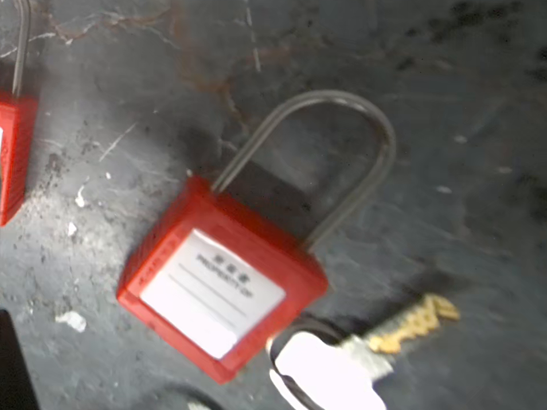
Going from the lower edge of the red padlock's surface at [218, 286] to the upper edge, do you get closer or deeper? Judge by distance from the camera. closer
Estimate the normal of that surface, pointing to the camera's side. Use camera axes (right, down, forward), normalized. x=0.13, y=0.36, z=-0.92
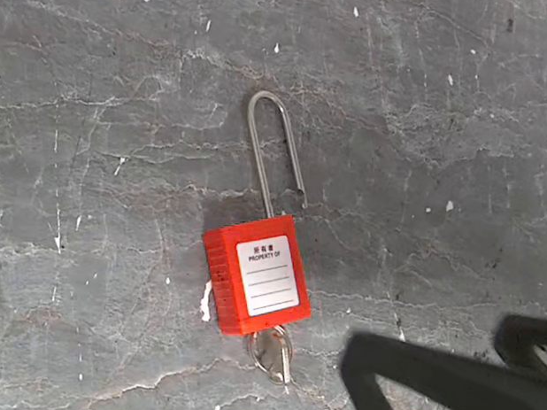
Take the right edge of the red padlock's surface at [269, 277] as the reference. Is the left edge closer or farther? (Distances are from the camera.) closer
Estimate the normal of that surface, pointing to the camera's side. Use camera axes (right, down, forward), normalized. x=0.55, y=-0.18, z=-0.82
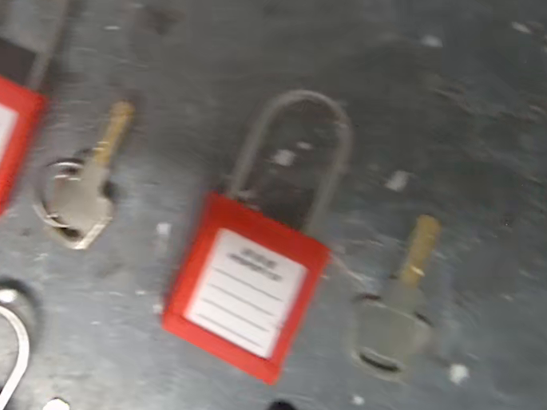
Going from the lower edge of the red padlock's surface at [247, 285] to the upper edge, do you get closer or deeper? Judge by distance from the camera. closer
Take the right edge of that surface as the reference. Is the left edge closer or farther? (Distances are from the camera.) closer
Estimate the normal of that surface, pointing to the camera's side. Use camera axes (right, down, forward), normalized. x=0.20, y=0.12, z=-0.97
